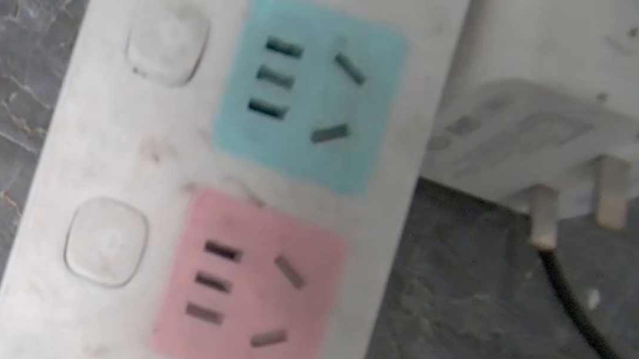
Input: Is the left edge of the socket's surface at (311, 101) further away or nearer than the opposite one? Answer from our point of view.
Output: nearer
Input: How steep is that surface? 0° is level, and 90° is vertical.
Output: 0°
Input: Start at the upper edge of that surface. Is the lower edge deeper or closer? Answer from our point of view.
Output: closer
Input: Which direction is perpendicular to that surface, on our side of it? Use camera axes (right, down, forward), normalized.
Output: x=0.50, y=-0.35, z=-0.79
